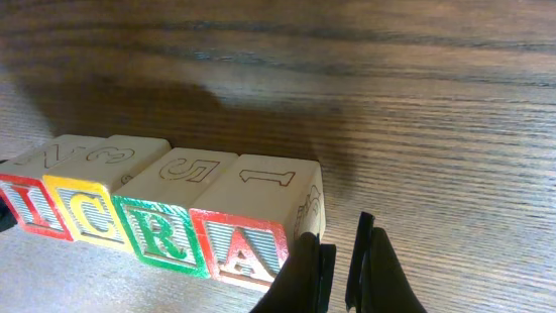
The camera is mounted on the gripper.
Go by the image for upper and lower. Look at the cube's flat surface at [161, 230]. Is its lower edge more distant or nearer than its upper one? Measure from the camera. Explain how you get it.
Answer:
Normal (right, down, forward): (-0.40, 0.49, -0.77)
Result: more distant
